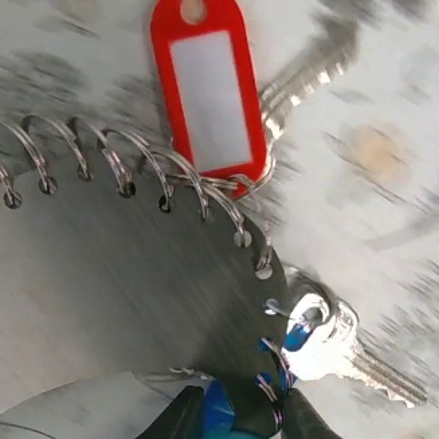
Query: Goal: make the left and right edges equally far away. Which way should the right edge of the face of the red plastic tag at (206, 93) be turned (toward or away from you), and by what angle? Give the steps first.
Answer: Normal (right, down, forward): [0.00, 0.20, -0.98]
Result: Turn it 1° away from me.
